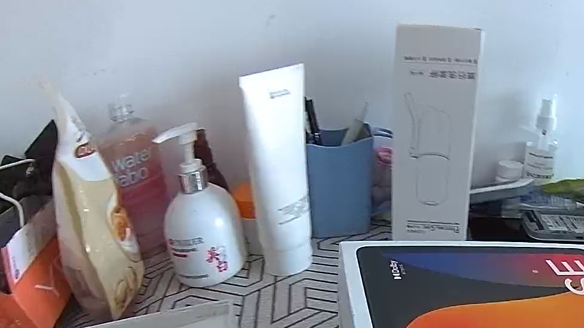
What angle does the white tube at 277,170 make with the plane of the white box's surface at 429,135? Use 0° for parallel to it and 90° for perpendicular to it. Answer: 5 degrees
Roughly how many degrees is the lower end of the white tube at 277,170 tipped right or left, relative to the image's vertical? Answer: 4 degrees right
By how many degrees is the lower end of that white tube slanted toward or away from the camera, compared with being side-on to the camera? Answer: 15 degrees away from the camera
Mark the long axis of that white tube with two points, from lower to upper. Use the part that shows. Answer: 288,275 and 273,66
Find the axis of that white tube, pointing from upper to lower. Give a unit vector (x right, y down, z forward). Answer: [0.08, 0.97, 0.23]
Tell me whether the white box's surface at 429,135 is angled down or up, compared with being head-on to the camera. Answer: down
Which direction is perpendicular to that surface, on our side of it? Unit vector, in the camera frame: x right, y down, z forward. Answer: [-0.35, 0.32, -0.88]
